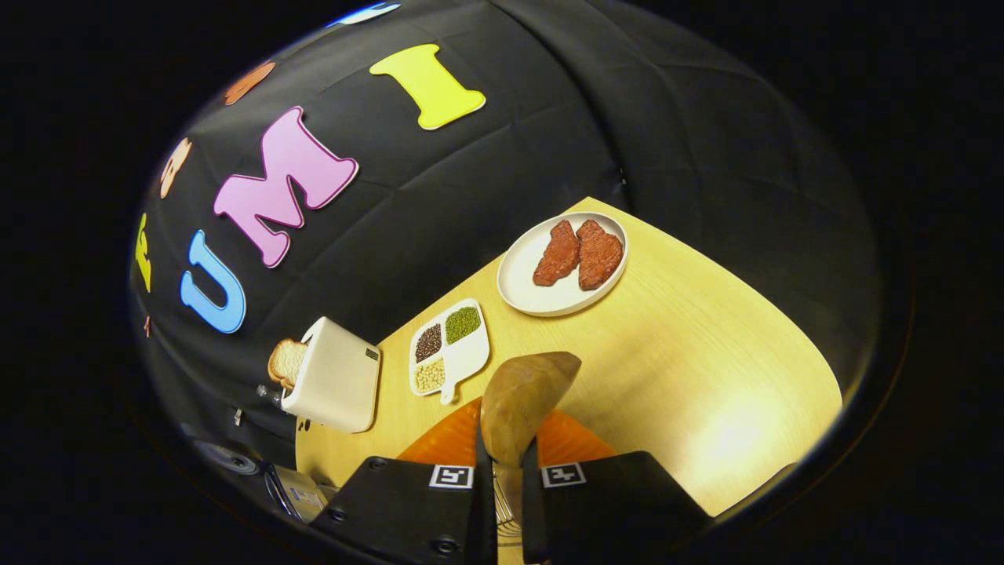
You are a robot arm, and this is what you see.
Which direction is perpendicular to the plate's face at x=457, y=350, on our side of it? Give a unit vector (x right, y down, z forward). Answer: x=-0.55, y=-0.60, z=-0.58
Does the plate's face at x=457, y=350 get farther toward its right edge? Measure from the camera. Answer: nope
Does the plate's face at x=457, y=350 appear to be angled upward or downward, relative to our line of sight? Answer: up
